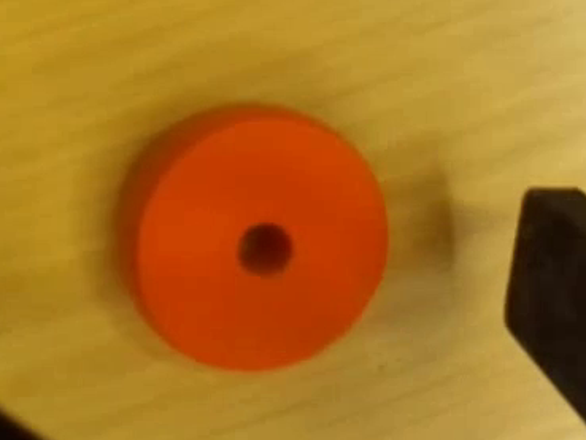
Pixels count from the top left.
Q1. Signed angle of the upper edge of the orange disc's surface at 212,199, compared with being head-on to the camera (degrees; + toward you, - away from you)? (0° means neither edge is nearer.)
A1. 14

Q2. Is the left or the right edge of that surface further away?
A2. right

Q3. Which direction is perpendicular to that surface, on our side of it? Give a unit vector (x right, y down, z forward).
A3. x=0.31, y=0.25, z=-0.91

